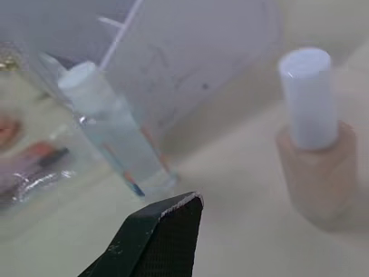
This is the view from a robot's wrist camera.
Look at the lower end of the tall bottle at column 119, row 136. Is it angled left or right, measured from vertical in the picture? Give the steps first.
Ends: lower column 160, row 198; upper column 72, row 67
Result: Right

